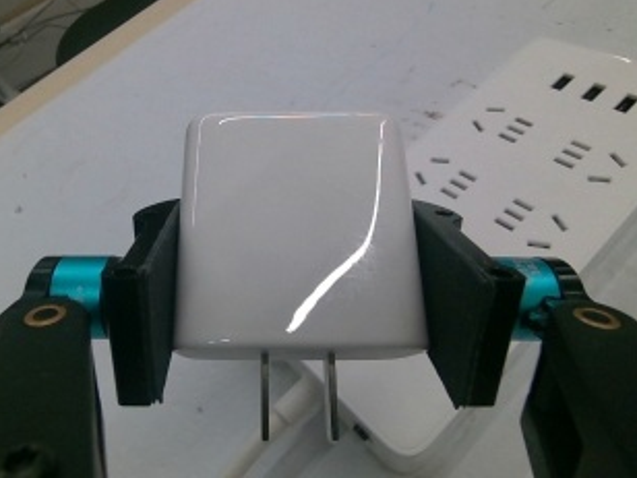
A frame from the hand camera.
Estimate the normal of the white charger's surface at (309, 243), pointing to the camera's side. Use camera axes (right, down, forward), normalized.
[0.08, -0.30, -0.95]
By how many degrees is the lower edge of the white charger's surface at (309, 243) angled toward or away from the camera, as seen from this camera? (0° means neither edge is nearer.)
17° toward.
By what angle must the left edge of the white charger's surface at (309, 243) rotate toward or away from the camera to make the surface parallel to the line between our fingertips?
Turn it 3° toward the camera.
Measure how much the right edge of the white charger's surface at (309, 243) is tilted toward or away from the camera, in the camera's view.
4° away.
